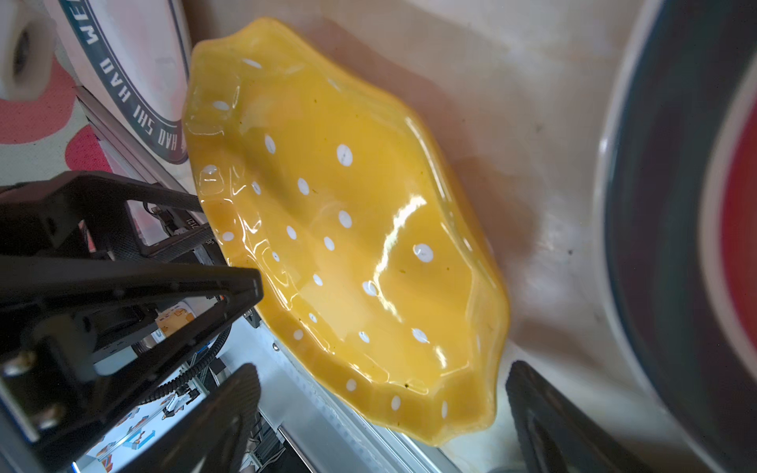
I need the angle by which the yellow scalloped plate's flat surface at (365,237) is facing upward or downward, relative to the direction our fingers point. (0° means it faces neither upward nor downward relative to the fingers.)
6 degrees down
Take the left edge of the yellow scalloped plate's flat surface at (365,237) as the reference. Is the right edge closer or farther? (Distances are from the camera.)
closer
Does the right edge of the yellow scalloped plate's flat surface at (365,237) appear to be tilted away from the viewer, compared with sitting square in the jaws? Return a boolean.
false
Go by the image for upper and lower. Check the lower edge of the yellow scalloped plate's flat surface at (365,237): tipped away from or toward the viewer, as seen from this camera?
away
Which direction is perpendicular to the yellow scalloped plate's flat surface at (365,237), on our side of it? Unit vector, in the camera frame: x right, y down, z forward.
(-0.58, 0.46, -0.67)
